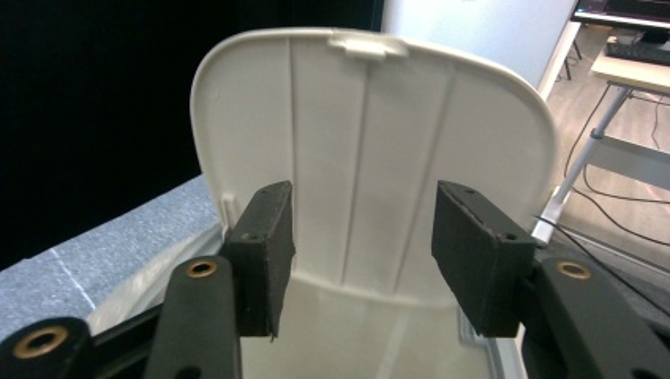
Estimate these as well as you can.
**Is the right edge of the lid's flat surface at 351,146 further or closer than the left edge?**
closer

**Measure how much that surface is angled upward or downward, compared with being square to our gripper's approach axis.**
down by 20°

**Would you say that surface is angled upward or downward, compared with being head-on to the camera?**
down

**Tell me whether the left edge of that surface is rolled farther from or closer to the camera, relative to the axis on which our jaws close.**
farther

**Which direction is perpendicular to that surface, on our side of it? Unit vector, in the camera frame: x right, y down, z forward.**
(-0.26, 0.59, -0.76)

